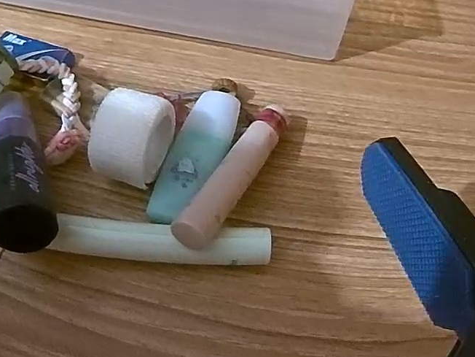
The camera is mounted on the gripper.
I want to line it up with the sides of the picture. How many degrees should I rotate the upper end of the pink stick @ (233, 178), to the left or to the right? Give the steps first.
Ends: upper (281, 109); lower (181, 244)
Result: turn it to the left by 36°

